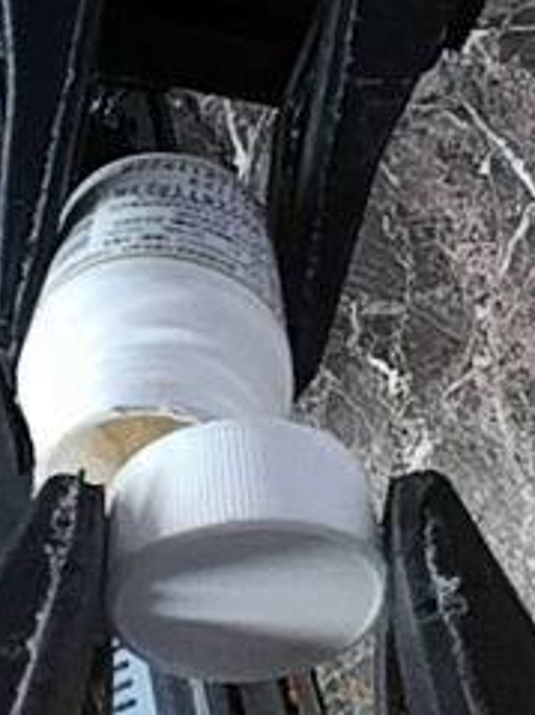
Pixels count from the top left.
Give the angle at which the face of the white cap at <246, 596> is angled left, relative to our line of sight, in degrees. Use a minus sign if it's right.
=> -4
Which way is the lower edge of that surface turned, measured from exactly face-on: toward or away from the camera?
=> away
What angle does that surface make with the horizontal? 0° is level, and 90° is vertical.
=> 69°
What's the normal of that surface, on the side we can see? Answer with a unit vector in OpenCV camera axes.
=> x=0.07, y=0.58, z=-0.81
